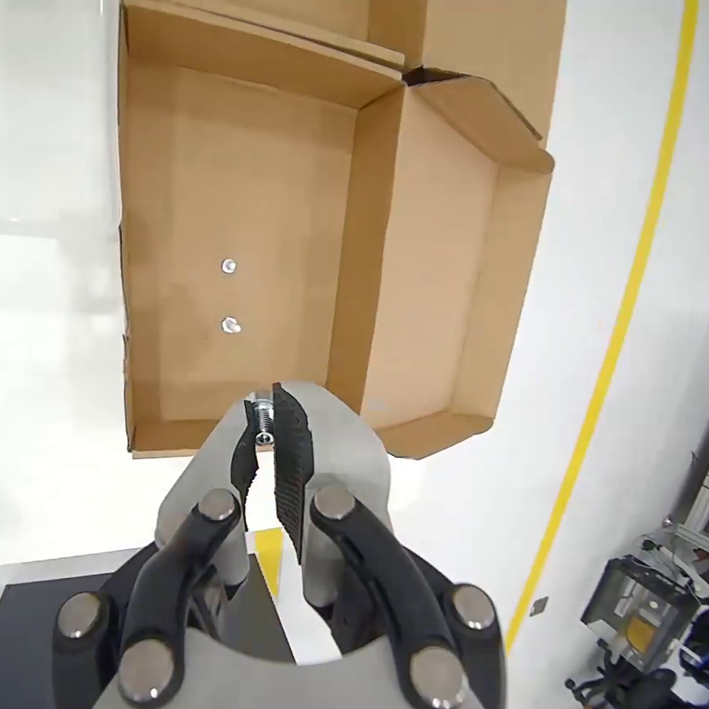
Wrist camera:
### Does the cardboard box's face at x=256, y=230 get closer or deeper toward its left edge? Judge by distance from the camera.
closer

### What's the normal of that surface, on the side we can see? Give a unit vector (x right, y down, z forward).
(0.48, 0.19, -0.86)

